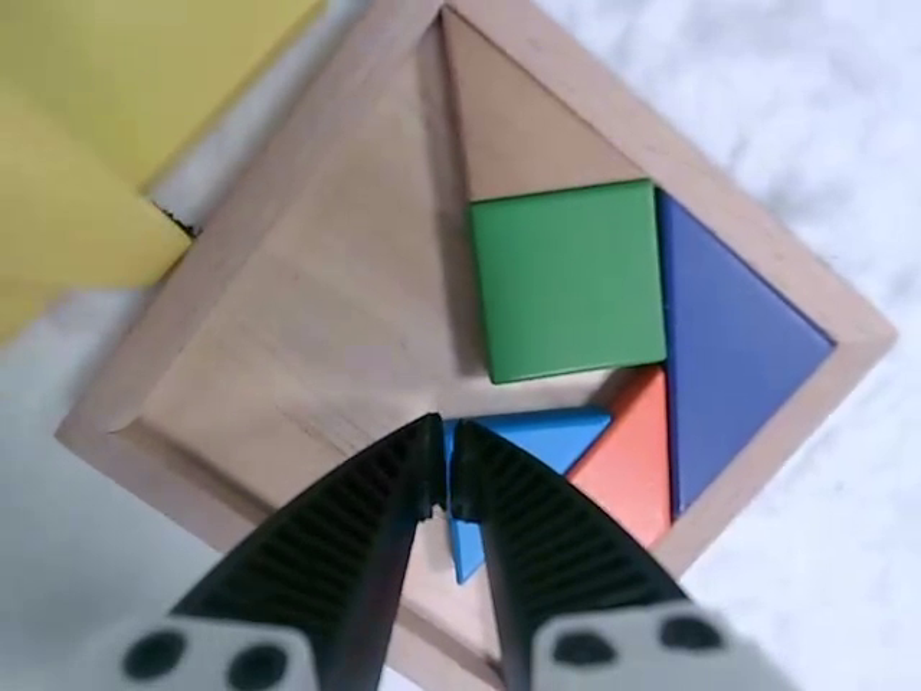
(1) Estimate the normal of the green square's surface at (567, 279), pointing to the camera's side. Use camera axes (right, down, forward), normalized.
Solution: [0.03, 0.17, -0.98]
